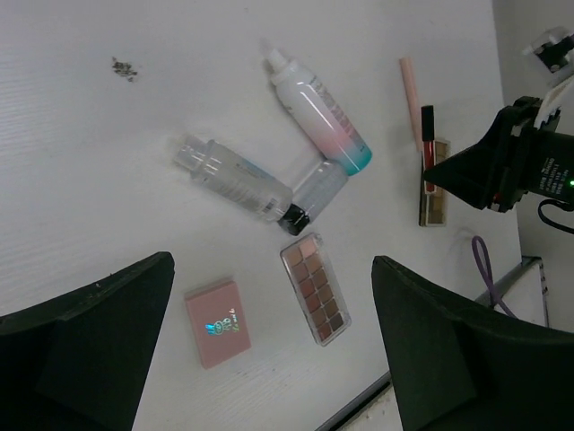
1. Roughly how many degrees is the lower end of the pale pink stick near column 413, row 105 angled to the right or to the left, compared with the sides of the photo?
9 deg to the right
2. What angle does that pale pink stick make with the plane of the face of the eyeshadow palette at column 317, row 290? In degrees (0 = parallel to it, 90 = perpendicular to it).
2 deg
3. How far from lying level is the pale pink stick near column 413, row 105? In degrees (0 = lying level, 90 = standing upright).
2 deg
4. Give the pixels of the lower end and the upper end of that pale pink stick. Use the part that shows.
column 420, row 151 and column 405, row 57
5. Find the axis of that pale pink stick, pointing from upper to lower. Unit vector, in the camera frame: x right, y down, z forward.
[0.25, 0.94, 0.24]
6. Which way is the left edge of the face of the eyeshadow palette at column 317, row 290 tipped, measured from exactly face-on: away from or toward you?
toward me
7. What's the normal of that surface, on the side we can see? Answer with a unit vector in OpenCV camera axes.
[0.56, 0.03, -0.83]
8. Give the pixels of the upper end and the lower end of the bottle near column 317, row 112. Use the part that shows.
column 269, row 53 and column 362, row 169
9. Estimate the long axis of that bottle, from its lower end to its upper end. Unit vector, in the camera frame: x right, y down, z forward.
[-0.65, -0.66, -0.38]
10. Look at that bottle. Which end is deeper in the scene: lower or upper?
the lower end
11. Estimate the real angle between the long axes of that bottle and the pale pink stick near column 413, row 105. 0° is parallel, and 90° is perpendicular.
29 deg
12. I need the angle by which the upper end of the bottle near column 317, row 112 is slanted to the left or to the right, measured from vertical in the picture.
39 deg to the left
